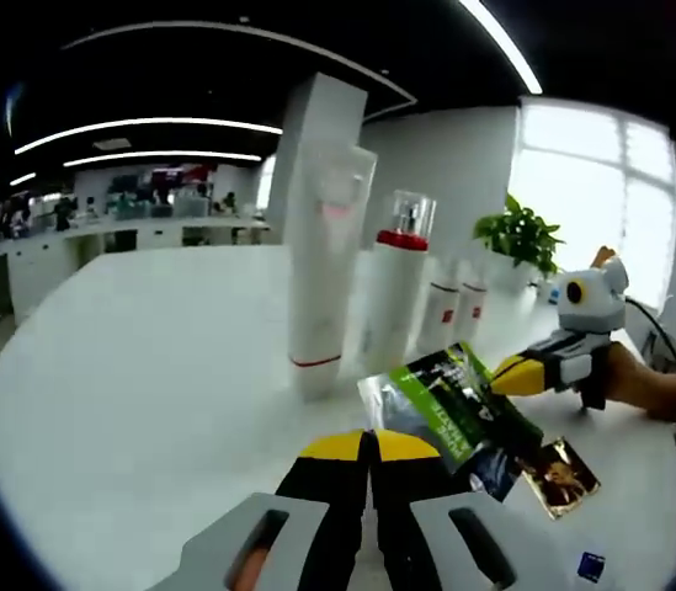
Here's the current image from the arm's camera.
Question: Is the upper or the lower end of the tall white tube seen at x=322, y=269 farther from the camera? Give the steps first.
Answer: Ends: upper x=338, y=142; lower x=314, y=398
Axis, lower to upper (right, down, forward): (0.10, -0.96, -0.27)
Result: the lower end

